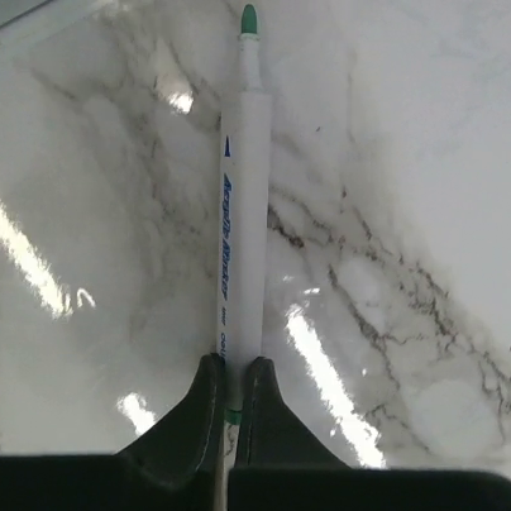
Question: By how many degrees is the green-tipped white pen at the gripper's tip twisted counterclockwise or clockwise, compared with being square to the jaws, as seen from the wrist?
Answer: Clockwise by 4 degrees

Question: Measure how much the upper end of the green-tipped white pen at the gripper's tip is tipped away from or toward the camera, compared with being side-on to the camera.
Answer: Toward by 7 degrees

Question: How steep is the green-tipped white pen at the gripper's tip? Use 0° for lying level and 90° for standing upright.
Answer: 3 degrees

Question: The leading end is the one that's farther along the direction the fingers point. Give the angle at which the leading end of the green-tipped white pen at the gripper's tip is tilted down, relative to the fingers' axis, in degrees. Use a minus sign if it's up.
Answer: -55

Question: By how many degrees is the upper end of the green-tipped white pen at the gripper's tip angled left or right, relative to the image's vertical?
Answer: Right by 2 degrees

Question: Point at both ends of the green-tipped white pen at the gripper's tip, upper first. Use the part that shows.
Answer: (252, 4) and (235, 423)

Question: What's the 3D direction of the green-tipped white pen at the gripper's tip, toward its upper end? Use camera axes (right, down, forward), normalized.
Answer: (0.05, -0.99, -0.16)

